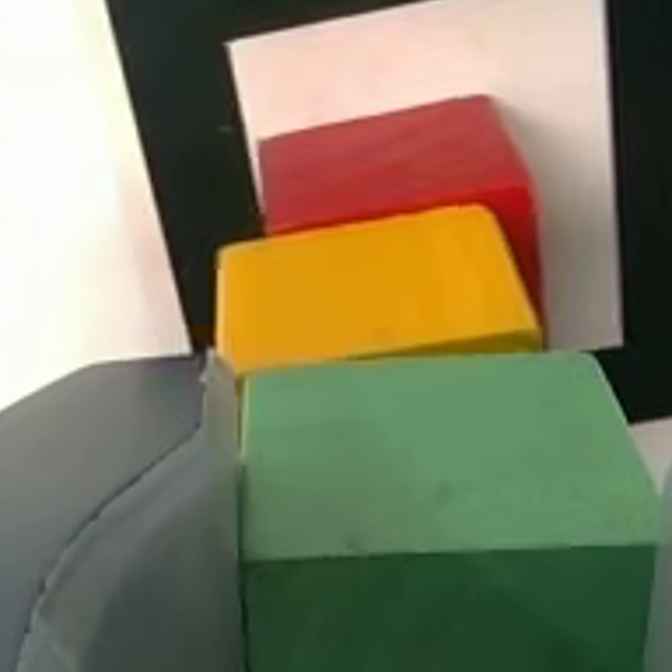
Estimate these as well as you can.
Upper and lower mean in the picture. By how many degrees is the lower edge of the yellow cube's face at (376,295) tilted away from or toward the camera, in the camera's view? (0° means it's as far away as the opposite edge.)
59° toward

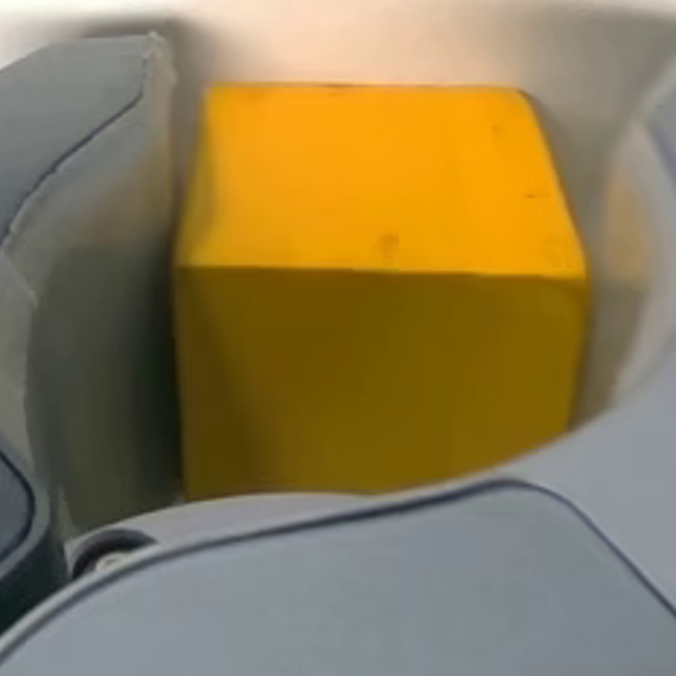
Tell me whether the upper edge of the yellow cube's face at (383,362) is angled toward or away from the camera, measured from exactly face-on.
toward

